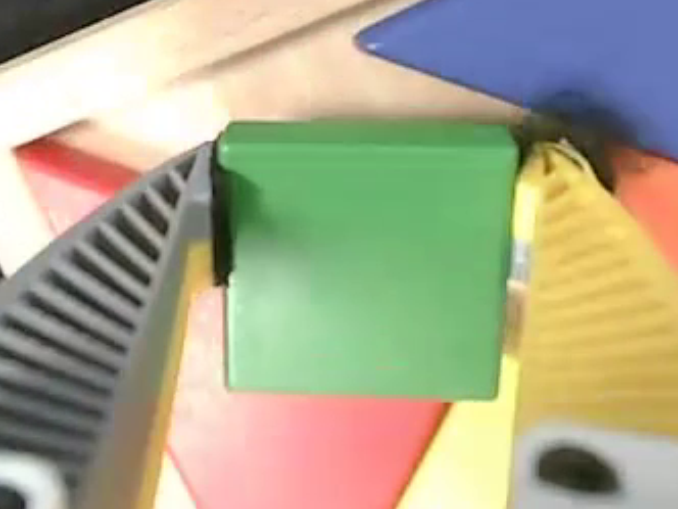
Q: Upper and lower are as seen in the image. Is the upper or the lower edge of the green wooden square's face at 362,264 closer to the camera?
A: the upper edge
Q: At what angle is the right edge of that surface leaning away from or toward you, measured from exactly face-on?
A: 3 deg toward me
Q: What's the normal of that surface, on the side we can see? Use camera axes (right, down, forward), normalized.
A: [-0.07, 0.46, -0.89]
